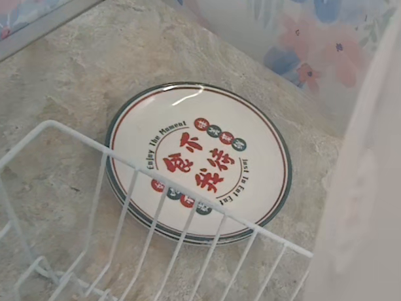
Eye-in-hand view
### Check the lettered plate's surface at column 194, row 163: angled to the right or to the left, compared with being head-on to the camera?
To the right

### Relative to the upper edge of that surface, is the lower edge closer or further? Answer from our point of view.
Closer

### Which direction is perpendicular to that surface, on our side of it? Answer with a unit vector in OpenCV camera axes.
(0.17, -0.58, -0.80)

